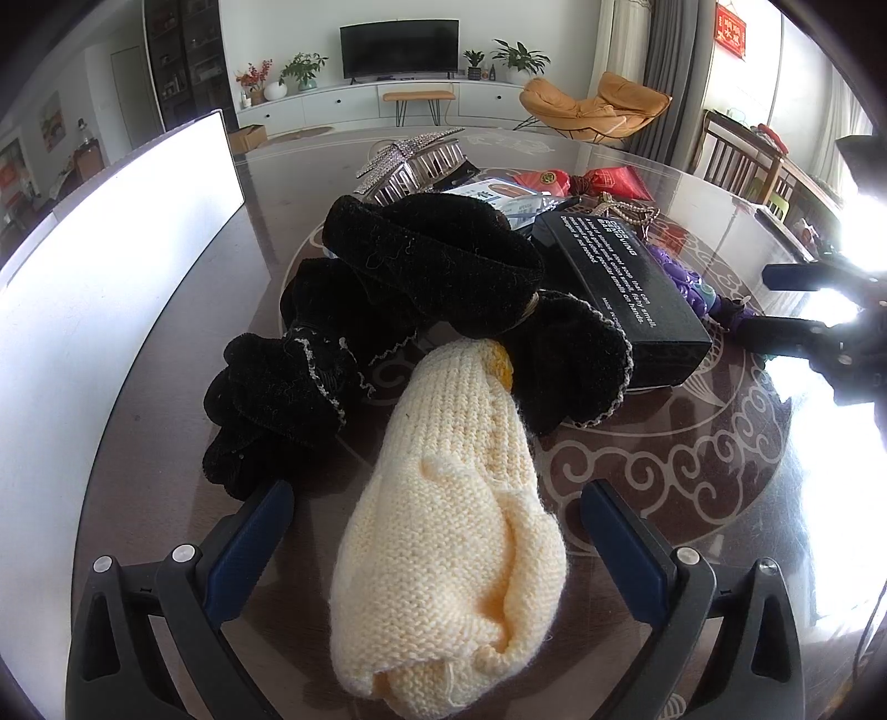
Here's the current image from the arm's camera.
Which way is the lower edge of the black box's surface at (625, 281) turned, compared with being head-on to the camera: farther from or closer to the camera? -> closer
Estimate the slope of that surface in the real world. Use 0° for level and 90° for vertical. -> 0 degrees
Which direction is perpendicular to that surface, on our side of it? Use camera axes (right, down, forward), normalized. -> [0.01, -0.62, -0.78]
